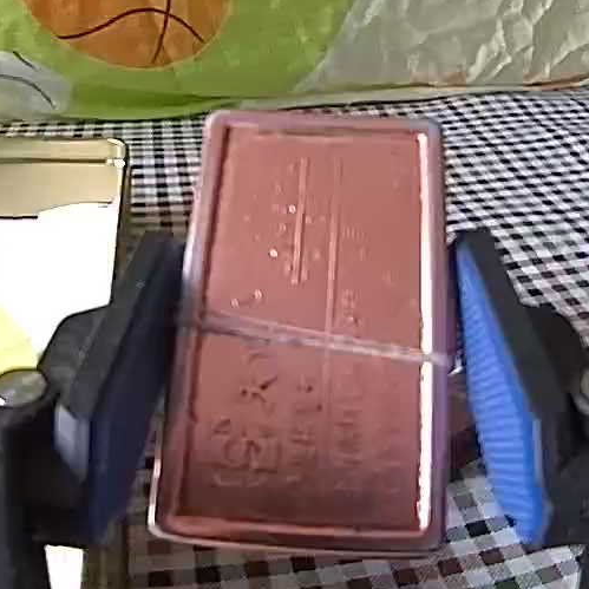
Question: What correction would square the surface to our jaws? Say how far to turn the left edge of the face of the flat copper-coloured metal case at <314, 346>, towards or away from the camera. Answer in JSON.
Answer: {"turn": "none", "degrees": 0}

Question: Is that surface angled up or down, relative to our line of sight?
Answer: Up

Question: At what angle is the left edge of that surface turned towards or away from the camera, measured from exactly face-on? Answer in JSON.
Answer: {"direction": "towards", "degrees": 1}

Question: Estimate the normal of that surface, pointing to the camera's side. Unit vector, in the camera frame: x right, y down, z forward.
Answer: [0.00, -0.29, -0.96]

